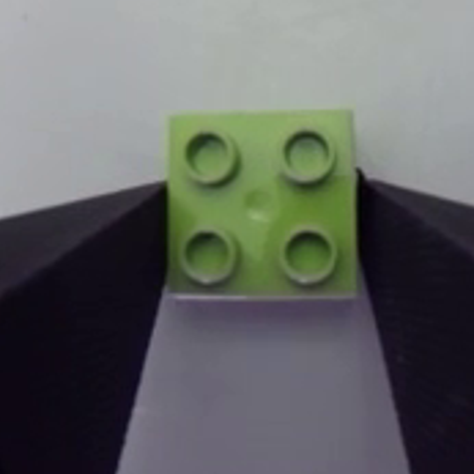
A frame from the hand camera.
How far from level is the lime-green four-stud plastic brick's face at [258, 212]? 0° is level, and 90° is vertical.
4 degrees
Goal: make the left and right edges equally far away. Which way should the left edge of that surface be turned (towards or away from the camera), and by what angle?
Turn it 4 degrees towards the camera
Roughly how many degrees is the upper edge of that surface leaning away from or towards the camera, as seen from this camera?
1 degree towards the camera
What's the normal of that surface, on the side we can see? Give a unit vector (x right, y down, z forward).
x=-0.11, y=0.06, z=-0.99
